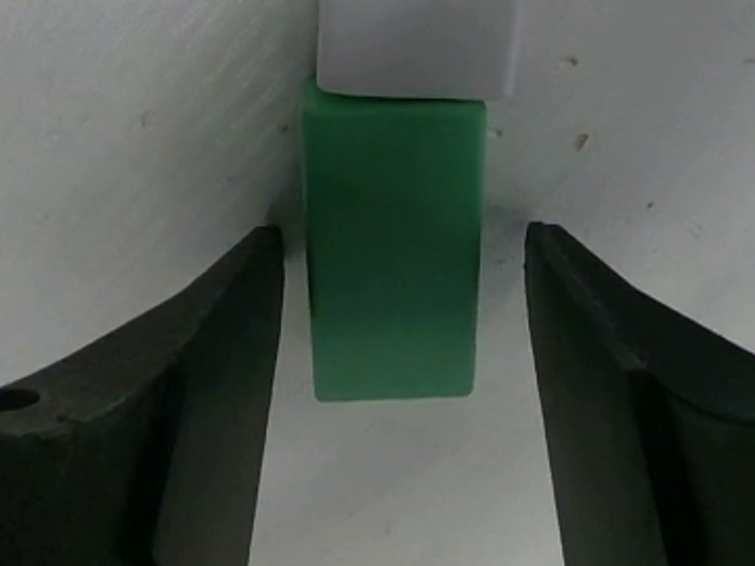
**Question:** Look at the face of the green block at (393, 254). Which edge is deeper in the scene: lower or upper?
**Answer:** the lower edge

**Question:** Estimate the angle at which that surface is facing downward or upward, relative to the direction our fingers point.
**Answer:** 29 deg upward

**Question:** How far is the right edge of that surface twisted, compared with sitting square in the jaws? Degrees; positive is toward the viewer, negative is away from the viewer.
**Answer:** -3

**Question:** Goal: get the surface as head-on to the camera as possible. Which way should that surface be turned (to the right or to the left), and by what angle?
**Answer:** turn it 2 deg to the left

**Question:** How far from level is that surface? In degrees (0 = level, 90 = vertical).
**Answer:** 2 deg

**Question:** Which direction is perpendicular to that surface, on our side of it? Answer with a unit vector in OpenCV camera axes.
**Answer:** x=0.01, y=0.53, z=-0.85

